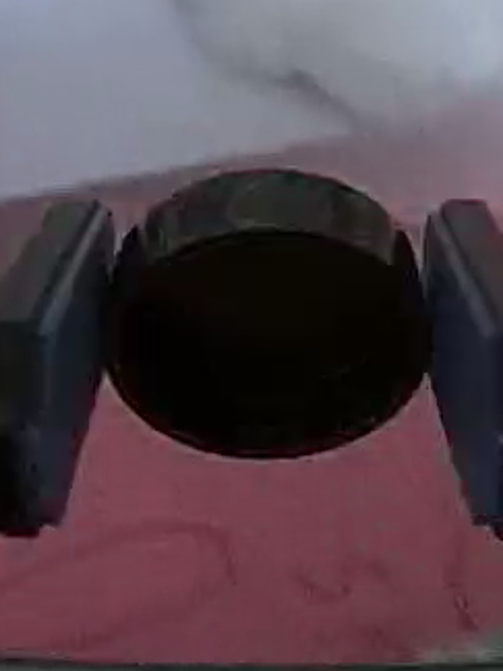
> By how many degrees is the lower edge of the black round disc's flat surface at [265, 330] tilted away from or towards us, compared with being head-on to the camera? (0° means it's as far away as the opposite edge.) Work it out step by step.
Normal (right, down, forward): (0.00, 0.47, -0.88)
Result: 28° away
